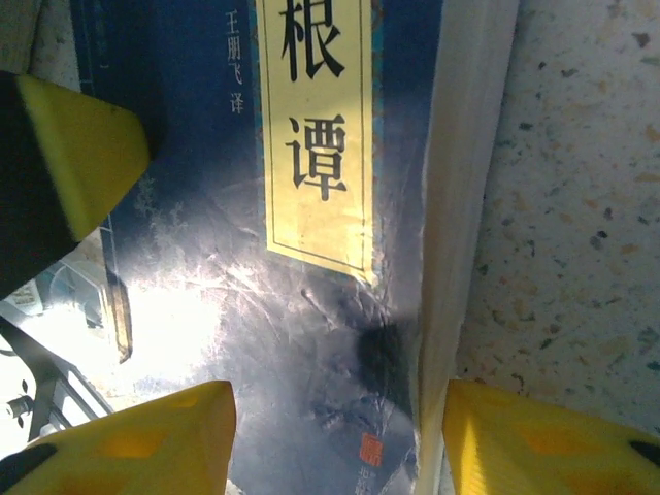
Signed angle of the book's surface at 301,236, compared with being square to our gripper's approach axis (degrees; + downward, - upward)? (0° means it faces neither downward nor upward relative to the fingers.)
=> -7
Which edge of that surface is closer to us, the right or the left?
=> right
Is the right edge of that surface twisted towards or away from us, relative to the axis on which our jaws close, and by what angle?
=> towards by 33 deg
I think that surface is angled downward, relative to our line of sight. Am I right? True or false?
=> true
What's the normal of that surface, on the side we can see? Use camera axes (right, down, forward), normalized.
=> [-0.55, 0.28, -0.79]
